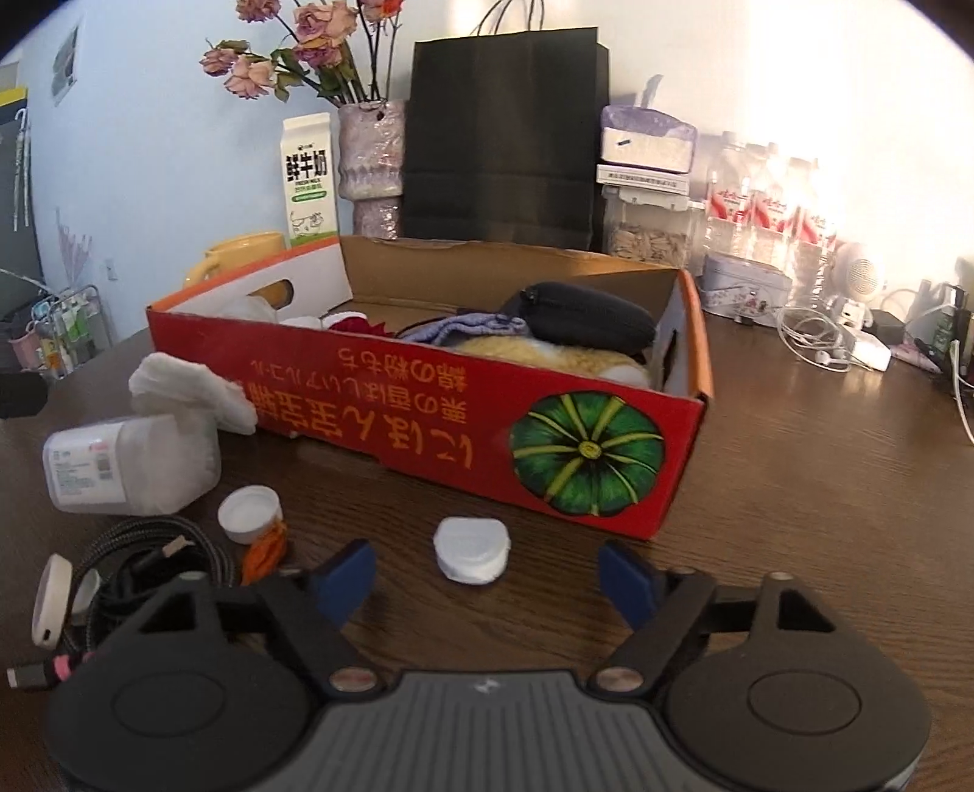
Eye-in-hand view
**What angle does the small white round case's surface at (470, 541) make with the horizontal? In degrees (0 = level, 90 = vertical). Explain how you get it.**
Normal (right, down, forward): x=-0.02, y=-0.88, z=-0.47
Up: x=0.02, y=-0.86, z=-0.50
Result: 3°

